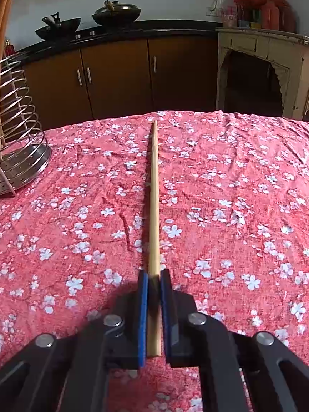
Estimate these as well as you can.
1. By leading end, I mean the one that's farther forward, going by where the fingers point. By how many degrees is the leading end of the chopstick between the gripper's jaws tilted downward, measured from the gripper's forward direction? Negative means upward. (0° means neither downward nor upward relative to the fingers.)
-36
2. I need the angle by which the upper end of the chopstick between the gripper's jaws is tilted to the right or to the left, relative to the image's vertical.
0°
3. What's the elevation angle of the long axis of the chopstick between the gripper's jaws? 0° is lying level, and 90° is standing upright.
0°
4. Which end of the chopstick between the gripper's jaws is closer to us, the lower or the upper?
lower
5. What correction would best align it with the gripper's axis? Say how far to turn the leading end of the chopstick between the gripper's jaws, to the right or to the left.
0°
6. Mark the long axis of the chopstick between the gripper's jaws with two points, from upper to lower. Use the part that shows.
<154, 120> and <154, 356>
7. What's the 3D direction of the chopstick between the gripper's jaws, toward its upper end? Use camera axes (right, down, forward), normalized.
[0.00, -0.71, 0.70]
